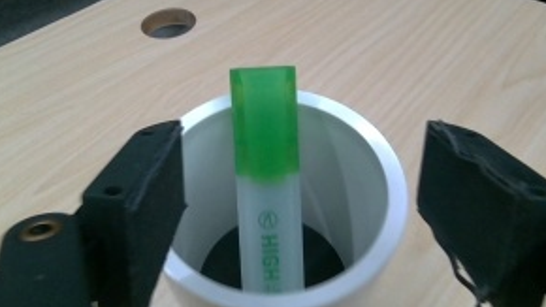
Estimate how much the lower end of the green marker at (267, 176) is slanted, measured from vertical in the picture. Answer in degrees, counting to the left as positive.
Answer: -4
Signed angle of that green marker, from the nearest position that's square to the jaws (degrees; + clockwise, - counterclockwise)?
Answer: -3
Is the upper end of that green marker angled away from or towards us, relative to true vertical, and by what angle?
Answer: Away by 36°.
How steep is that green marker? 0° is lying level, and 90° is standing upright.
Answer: 54°.
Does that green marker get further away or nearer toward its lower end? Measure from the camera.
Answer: Further away.
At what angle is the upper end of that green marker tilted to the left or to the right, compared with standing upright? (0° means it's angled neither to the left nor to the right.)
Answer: Left by 2°.
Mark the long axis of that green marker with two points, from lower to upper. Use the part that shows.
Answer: (274, 291) and (260, 67)
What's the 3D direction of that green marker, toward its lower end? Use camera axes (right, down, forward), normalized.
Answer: (0.06, 0.97, 0.25)
